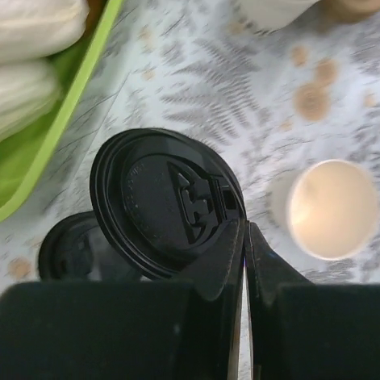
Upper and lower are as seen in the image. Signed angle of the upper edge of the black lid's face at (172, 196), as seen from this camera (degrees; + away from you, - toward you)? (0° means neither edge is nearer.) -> -28
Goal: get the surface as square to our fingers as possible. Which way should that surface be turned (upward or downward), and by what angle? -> Turn it 25 degrees downward.
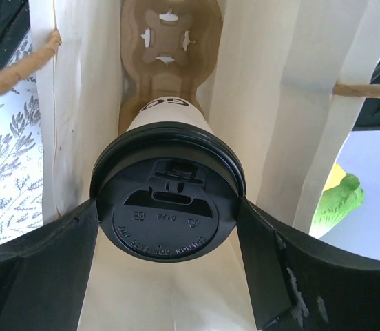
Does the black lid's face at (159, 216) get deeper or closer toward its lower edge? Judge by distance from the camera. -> Deeper.
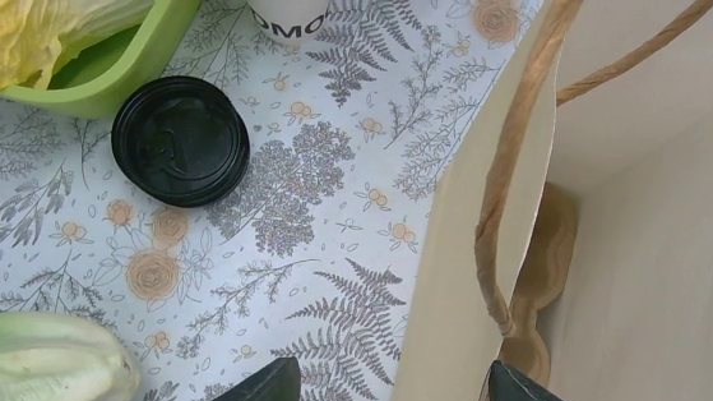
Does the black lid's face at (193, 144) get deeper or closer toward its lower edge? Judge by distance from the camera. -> Closer.
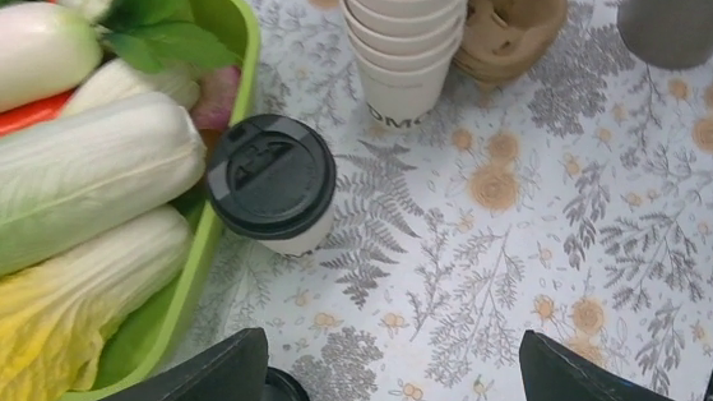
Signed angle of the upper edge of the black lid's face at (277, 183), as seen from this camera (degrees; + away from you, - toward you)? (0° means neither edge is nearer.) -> 24
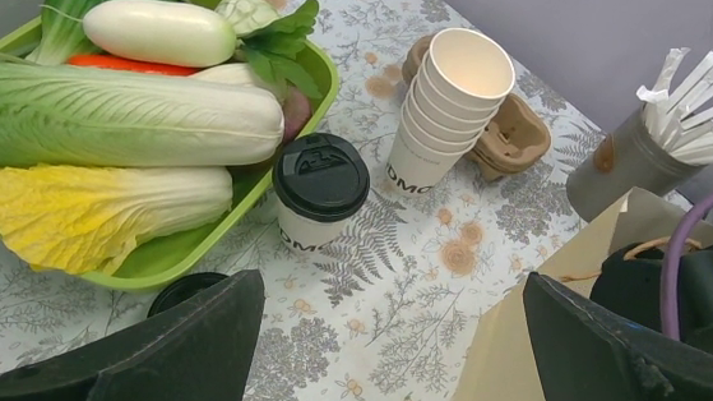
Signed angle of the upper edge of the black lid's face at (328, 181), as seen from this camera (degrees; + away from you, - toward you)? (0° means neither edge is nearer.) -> 34
